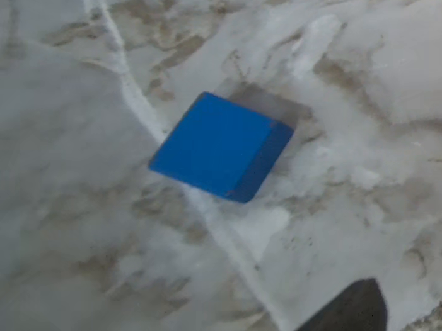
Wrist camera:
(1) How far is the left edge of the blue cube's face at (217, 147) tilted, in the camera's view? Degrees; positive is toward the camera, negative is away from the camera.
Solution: -29
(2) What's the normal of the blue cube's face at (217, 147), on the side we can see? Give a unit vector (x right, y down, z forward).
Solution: [-0.47, -0.19, -0.86]
